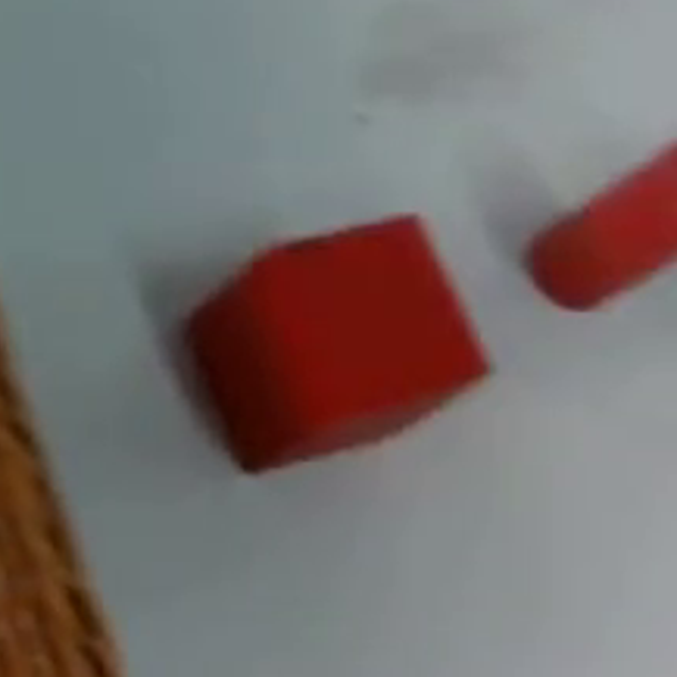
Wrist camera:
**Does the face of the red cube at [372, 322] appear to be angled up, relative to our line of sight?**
yes

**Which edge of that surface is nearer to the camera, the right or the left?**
the left edge

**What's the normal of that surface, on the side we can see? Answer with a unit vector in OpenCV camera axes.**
x=0.49, y=-0.38, z=-0.79

